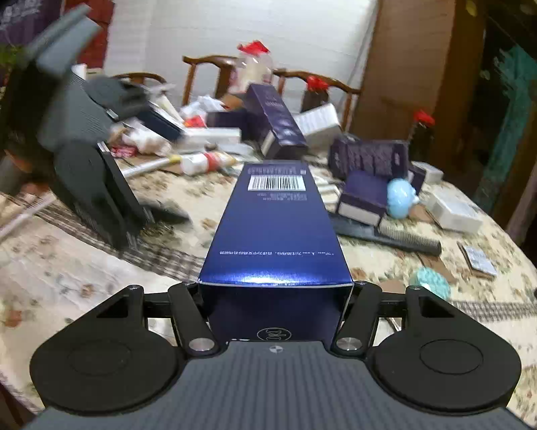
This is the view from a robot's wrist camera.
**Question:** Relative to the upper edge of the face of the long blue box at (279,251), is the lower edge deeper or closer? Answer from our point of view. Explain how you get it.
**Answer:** Normal (right, down, forward): x=-0.07, y=-0.88, z=-0.47
Result: Closer.

